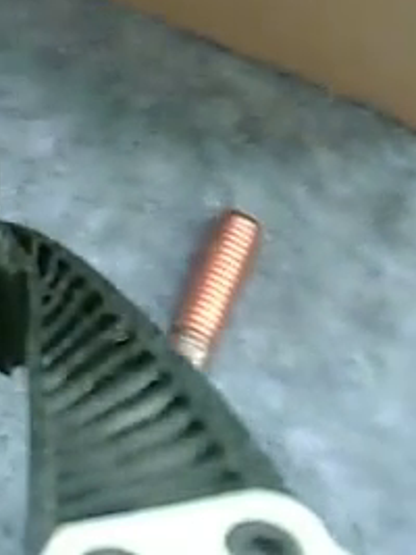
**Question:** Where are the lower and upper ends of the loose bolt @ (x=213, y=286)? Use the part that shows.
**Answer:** (x=184, y=361) and (x=242, y=212)

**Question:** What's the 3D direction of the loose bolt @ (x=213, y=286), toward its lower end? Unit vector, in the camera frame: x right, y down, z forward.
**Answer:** [-0.36, 0.86, -0.36]

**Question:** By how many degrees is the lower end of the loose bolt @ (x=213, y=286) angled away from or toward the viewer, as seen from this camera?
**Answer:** Toward by 21 degrees

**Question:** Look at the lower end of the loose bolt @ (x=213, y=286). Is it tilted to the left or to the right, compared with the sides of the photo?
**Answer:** Left

